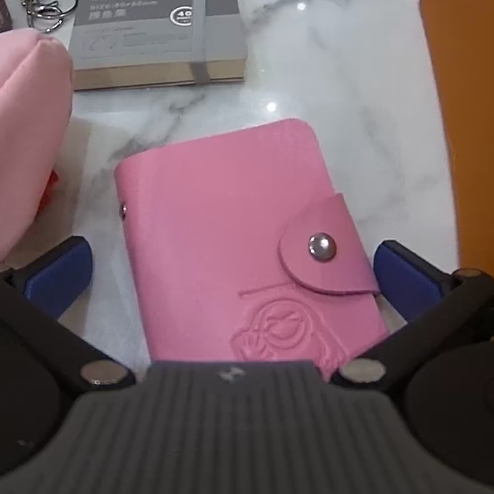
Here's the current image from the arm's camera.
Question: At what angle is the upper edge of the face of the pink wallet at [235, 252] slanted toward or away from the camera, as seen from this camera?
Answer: away from the camera by 16 degrees

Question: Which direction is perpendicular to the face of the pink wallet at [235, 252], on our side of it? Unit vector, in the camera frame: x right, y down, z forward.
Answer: [0.00, -0.29, -0.96]

